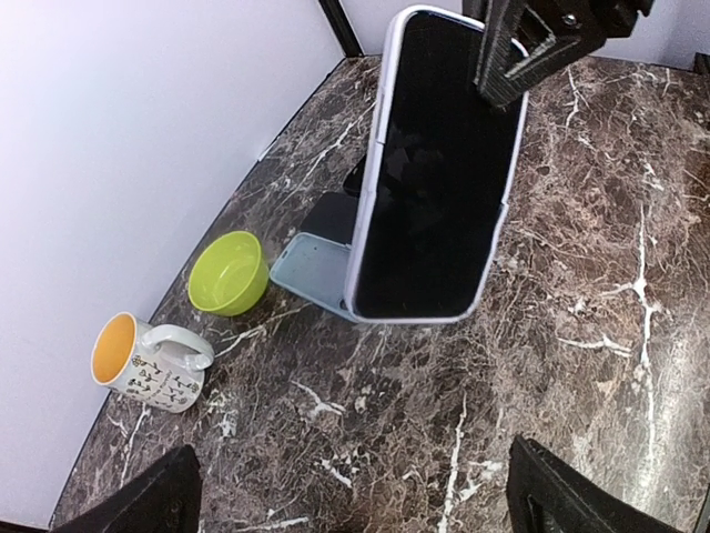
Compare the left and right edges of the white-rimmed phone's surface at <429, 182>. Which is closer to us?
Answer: Left.
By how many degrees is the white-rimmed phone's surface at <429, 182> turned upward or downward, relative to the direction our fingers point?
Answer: 1 degree up.
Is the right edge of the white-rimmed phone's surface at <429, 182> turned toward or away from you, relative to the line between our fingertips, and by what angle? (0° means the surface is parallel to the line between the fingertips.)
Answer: 16 degrees away.
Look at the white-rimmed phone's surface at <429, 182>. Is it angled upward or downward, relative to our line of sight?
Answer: Down.
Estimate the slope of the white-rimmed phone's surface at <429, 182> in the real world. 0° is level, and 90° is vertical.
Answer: 68 degrees.
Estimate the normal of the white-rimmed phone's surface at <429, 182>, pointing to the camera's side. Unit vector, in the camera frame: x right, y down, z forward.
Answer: x=0.29, y=0.36, z=-0.88
